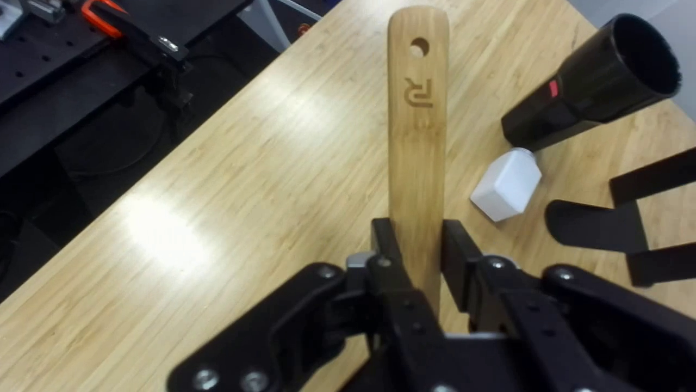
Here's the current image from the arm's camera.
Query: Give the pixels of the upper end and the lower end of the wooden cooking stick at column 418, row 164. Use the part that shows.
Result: column 417, row 6 and column 419, row 313
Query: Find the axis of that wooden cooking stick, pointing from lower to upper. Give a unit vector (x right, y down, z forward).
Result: x=-0.04, y=-0.99, z=-0.17
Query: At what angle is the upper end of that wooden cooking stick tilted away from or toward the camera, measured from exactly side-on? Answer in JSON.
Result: {"direction": "toward", "degrees": 6}
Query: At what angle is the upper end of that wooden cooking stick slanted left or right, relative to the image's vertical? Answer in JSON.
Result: {"direction": "none", "degrees": 0}
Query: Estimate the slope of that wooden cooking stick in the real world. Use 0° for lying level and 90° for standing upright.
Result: 26°
